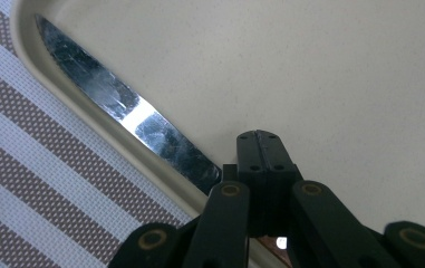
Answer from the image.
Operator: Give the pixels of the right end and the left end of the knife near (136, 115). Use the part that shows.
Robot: (217, 184) and (26, 22)
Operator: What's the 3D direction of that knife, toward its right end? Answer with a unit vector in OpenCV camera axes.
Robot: x=0.76, y=0.66, z=-0.01
